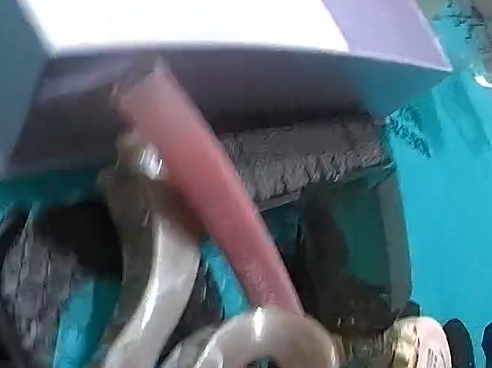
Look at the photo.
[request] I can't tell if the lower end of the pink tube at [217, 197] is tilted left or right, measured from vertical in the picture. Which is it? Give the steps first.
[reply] Ends: lower [286, 323]; upper [134, 79]
Result: right
